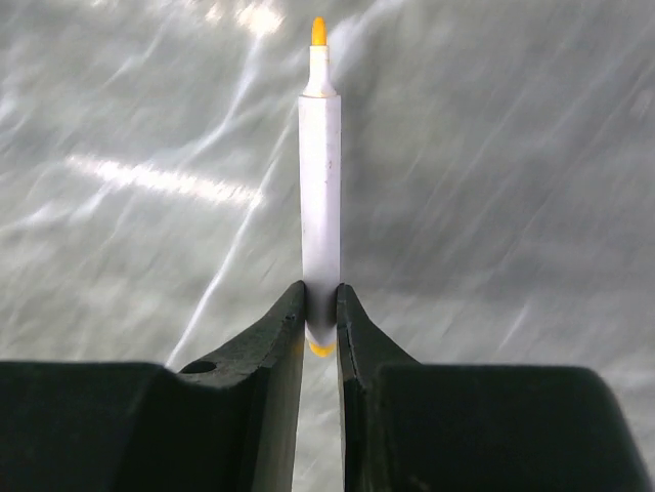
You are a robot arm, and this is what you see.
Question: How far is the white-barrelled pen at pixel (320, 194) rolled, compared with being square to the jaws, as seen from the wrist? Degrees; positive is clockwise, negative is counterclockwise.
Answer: 0

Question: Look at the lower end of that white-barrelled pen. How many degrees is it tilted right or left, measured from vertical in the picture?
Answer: 1 degree right

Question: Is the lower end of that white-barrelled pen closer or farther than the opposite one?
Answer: farther

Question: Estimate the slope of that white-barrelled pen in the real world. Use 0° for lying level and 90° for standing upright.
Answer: 2 degrees

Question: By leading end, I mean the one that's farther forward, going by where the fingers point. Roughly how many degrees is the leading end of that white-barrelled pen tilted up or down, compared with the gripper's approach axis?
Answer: 63 degrees up

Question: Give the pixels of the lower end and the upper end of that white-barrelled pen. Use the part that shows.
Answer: (322, 356) and (318, 17)

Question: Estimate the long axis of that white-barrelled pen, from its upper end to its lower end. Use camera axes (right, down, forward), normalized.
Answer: (0.01, 0.92, 0.40)

